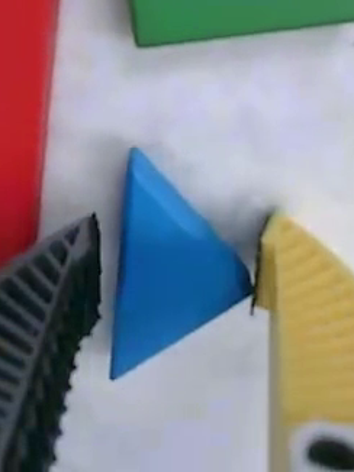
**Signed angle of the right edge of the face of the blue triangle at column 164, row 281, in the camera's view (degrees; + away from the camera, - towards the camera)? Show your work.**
Normal (right, down, forward): x=0.01, y=0.46, z=-0.89
Result: -1

